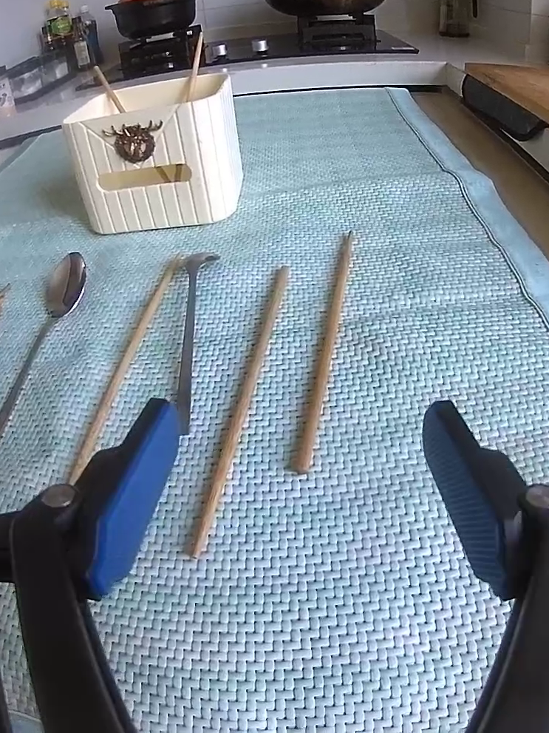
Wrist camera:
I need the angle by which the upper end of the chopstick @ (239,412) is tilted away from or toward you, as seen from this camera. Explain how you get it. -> Ends: upper (286,266); lower (195,557)
Axis, lower to upper (right, down, forward): x=0.20, y=-0.74, z=0.64
Result: away by 38°
